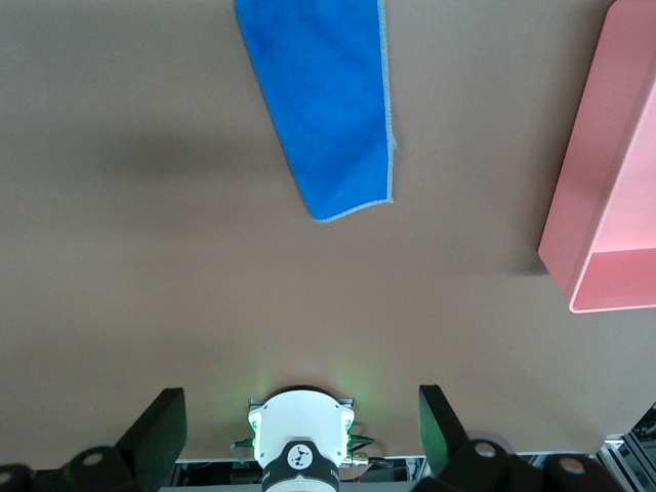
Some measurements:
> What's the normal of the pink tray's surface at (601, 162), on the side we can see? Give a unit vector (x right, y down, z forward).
x=-1.00, y=0.03, z=0.07
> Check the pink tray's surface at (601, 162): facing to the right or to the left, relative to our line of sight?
To the left.
